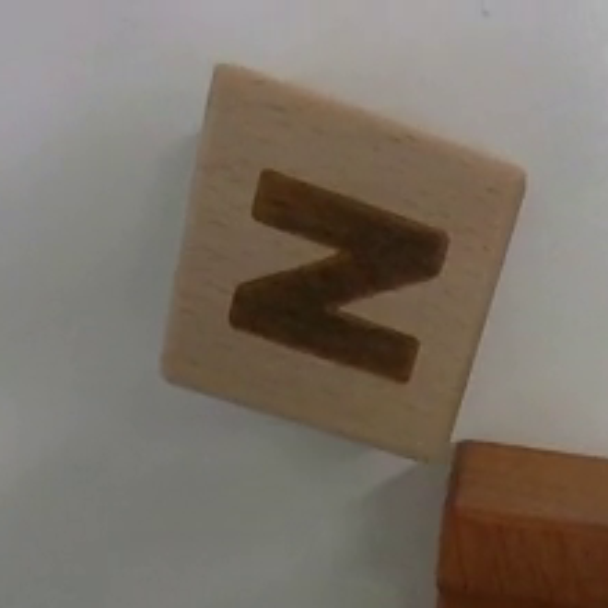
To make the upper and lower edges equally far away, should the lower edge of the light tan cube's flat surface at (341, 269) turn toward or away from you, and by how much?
turn it 5° toward me
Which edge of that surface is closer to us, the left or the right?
right
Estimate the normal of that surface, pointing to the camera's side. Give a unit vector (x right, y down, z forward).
[-0.20, 0.12, -0.97]
